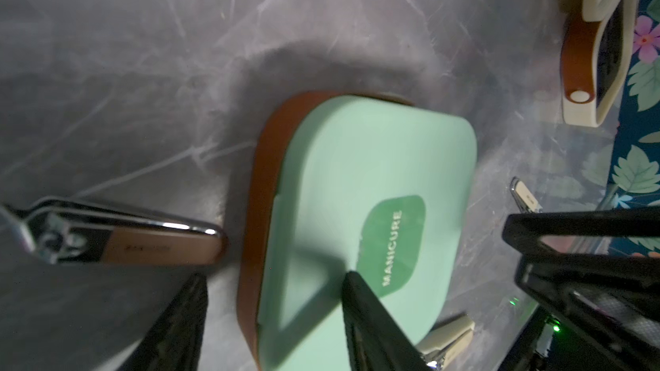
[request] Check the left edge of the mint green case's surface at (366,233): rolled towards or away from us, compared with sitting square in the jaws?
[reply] Towards.
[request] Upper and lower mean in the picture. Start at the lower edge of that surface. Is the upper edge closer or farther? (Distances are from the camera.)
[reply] Closer.
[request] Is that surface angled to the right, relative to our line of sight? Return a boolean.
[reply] True
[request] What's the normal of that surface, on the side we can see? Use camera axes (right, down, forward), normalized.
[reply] [0.64, 0.29, -0.71]
